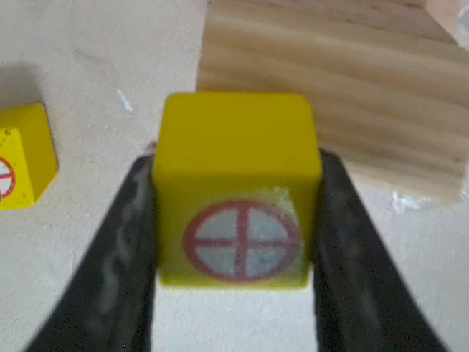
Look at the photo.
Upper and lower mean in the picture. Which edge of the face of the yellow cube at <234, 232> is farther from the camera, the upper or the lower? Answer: lower
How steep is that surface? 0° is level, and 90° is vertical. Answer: 10 deg
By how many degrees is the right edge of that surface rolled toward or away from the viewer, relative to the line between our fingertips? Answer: 0 deg
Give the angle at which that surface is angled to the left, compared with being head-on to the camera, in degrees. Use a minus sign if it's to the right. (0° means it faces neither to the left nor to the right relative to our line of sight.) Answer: -1
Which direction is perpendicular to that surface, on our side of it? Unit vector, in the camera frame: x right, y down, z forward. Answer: (0.01, 0.62, -0.79)
